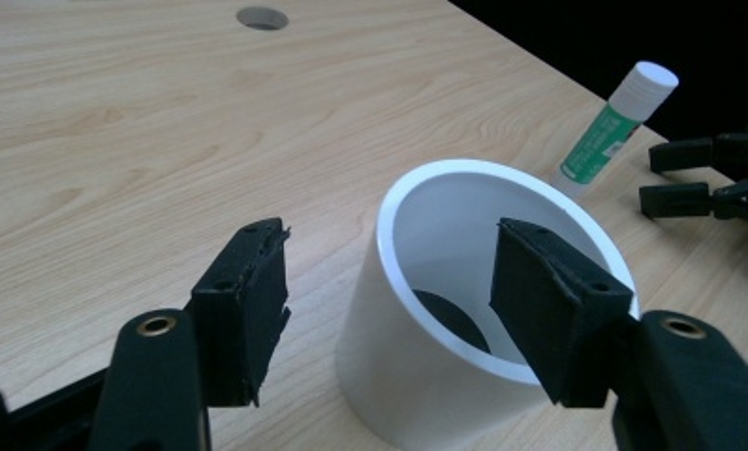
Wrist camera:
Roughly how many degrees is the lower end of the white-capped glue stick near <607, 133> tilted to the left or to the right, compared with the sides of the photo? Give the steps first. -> Ends: lower <560, 190>; upper <662, 67>
Result: left by 40°
